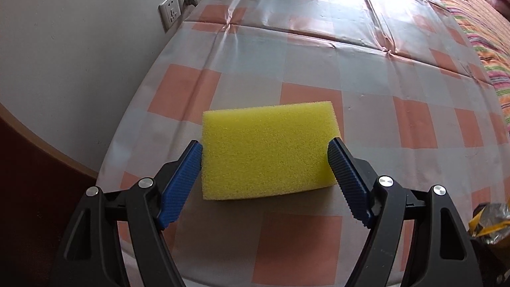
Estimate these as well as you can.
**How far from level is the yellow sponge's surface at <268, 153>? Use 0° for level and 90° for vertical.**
6 degrees.

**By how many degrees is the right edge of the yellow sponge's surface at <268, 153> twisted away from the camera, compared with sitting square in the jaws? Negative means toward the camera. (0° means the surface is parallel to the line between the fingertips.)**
2

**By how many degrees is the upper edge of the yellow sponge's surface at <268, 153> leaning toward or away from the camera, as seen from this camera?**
Away by 11 degrees.

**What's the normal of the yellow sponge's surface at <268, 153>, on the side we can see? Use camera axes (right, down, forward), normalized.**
x=0.00, y=-0.24, z=-0.97

